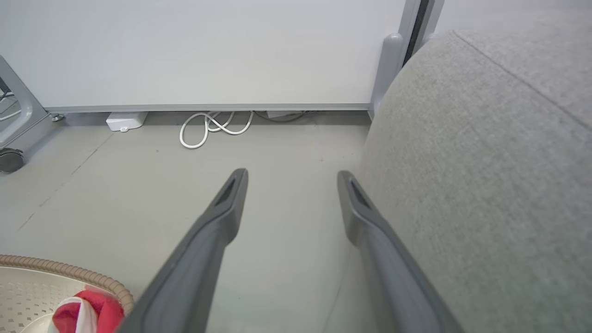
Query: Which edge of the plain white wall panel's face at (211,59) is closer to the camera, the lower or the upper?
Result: The upper edge
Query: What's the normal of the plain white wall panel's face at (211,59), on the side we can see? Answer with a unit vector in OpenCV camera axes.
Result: [-0.04, 0.72, -0.69]
